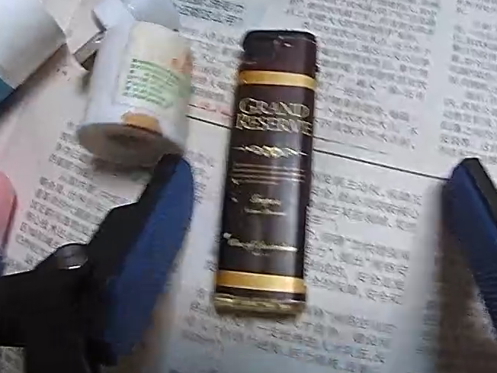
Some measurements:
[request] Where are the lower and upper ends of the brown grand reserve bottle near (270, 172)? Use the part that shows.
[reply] (258, 313) and (284, 29)
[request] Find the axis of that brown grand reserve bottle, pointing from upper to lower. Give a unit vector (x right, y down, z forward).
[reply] x=-0.11, y=0.96, z=-0.26
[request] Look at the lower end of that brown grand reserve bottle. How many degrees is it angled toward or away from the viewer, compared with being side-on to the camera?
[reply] 19 degrees toward the viewer
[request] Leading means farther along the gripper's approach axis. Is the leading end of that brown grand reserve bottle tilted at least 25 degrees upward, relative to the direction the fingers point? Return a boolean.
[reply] true
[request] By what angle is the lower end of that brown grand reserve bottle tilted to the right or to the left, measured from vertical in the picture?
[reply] 5 degrees to the left
